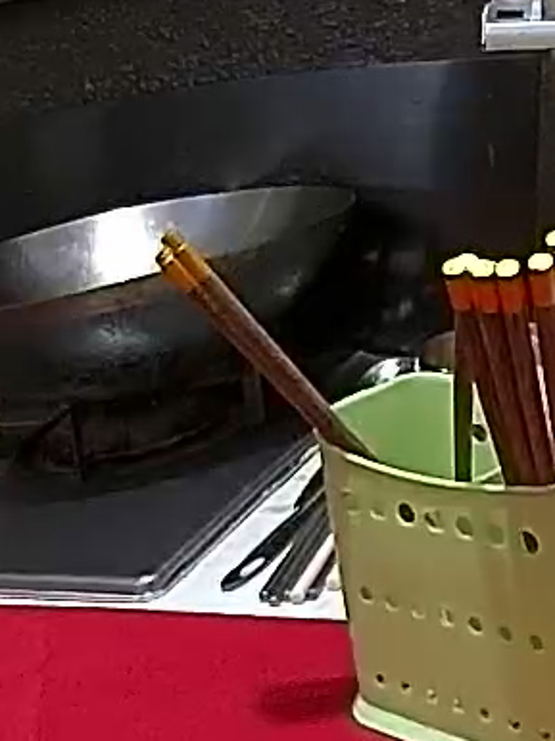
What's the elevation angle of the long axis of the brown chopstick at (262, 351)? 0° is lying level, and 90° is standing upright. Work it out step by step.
Ends: upper (160, 237); lower (367, 466)
Axis, lower to upper (right, down, forward): [-0.63, -0.67, -0.40]
Up: [-0.13, -0.95, -0.28]
Result: 56°
